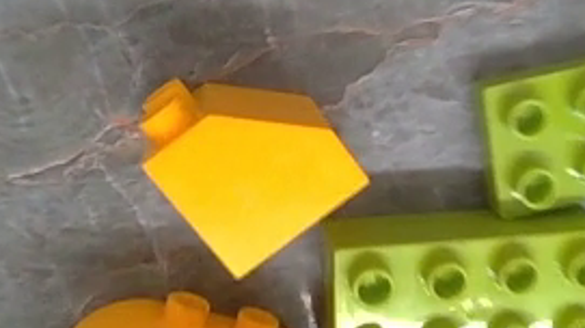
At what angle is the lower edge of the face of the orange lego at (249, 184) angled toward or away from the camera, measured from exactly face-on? away by 17 deg
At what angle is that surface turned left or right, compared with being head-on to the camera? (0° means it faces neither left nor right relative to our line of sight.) right by 4 deg
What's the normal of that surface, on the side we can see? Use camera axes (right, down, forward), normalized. (0.11, 0.28, -0.96)
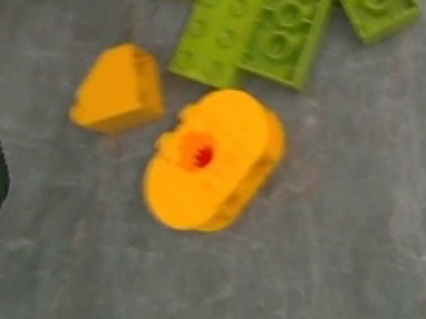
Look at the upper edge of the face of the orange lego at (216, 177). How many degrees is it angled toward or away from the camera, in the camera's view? away by 5 deg
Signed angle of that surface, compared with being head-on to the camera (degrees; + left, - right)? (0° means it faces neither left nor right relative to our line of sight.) 18
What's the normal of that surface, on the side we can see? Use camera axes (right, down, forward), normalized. (-0.31, -0.11, -0.94)
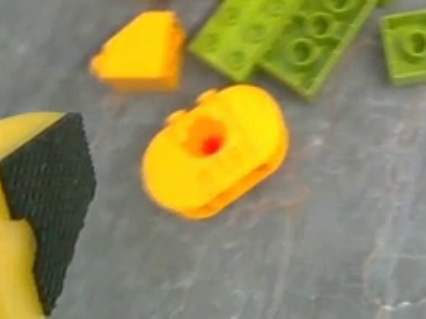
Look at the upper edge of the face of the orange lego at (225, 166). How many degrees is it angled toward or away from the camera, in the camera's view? away by 9 deg
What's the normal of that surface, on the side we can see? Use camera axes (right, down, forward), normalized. (-0.19, -0.17, -0.97)
